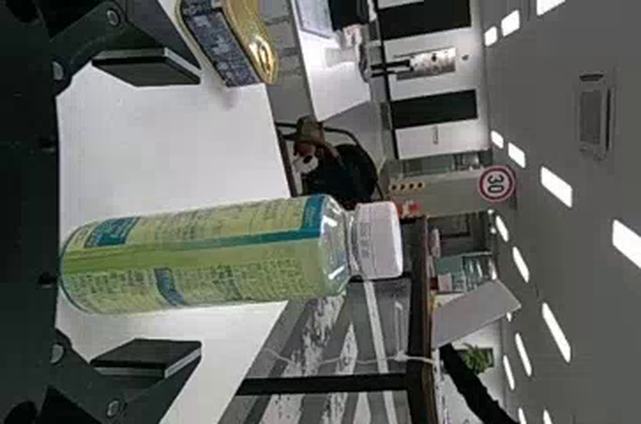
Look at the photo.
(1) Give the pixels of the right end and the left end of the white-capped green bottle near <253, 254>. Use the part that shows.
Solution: <401, 239> and <62, 273>
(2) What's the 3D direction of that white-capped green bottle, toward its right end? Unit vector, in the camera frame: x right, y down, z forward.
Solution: (0.97, -0.10, -0.22)
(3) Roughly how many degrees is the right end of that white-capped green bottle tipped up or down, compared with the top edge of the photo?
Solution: 6 deg up
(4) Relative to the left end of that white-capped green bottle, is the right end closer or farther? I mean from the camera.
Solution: closer
